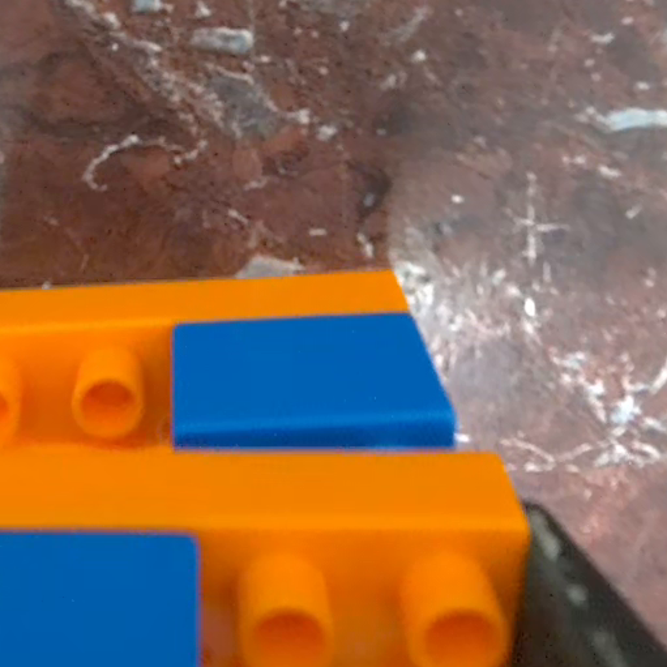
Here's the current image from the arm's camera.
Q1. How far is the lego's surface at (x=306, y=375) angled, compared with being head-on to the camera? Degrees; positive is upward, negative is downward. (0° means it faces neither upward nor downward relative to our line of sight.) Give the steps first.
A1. Normal (right, down, forward): x=0.06, y=-0.75, z=-0.65
Result: 47

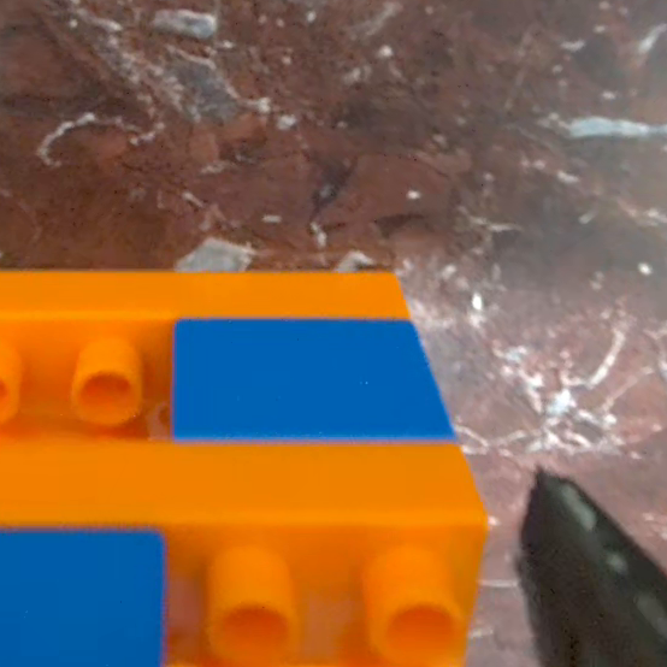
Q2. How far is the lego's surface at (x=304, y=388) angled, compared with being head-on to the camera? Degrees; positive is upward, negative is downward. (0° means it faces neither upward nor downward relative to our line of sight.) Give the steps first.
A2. Normal (right, down, forward): x=0.16, y=-0.69, z=-0.71
Result: 41

